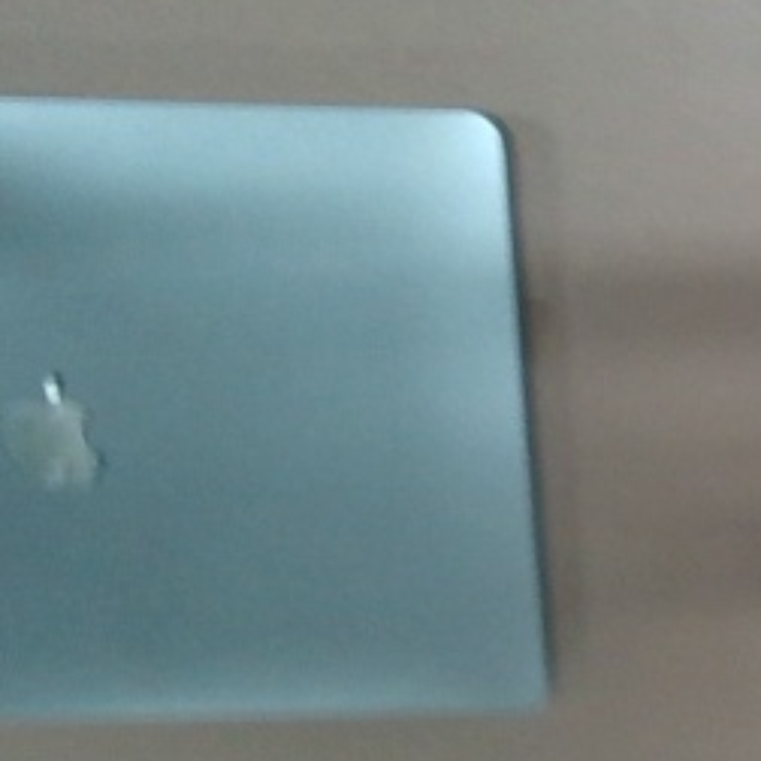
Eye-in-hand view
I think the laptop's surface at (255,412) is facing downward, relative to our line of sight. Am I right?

Yes

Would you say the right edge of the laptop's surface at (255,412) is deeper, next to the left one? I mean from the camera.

No

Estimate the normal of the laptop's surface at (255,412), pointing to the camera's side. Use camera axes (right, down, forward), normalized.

x=-0.35, y=0.25, z=-0.90

